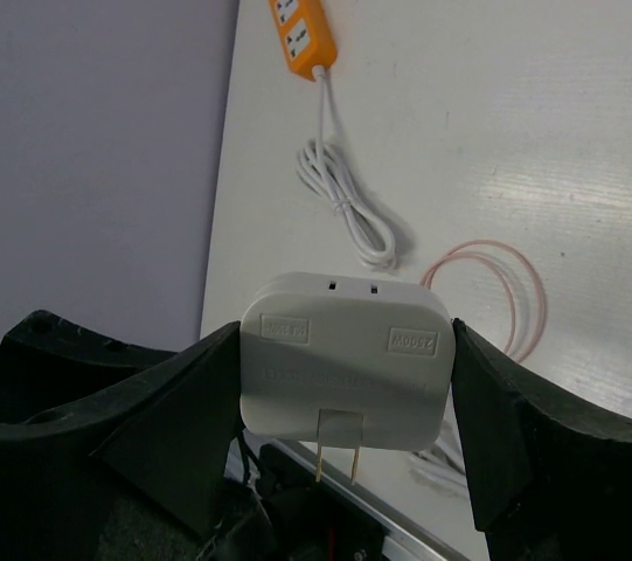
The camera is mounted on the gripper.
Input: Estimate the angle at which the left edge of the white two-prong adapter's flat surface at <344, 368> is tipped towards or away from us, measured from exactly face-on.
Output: 4 deg away.
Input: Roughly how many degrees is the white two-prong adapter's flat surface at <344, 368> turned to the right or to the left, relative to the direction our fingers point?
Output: 1 deg left.
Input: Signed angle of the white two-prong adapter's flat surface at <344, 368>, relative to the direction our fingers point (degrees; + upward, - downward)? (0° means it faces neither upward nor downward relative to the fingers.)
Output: 30
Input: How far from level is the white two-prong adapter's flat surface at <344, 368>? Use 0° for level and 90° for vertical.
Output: 43 deg.
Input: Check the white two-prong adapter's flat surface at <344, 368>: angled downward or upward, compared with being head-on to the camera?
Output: Down.
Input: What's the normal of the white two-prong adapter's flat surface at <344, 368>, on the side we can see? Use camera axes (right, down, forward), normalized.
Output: [-0.12, 0.34, -0.93]
